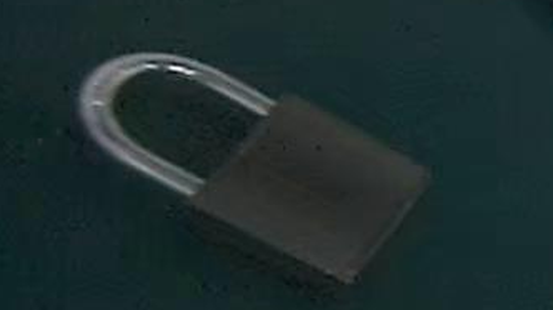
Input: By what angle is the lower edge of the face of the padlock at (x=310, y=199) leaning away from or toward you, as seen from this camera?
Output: 21° toward
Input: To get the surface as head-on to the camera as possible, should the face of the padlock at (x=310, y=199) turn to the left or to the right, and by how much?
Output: turn it 15° left
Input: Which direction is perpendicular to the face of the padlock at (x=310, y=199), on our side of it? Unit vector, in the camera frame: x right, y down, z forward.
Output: x=0.23, y=-0.37, z=-0.90
